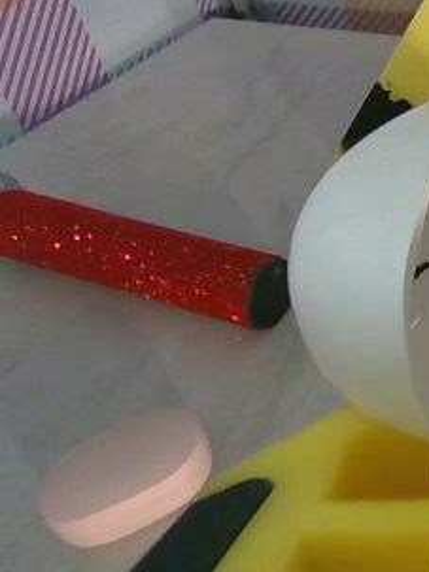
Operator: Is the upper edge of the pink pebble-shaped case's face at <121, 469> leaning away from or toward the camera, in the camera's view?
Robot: away
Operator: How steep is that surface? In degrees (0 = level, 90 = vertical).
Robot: 1 deg
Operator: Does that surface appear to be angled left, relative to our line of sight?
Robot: yes
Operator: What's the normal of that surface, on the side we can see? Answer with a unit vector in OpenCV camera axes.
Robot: x=-0.31, y=-0.71, z=-0.64
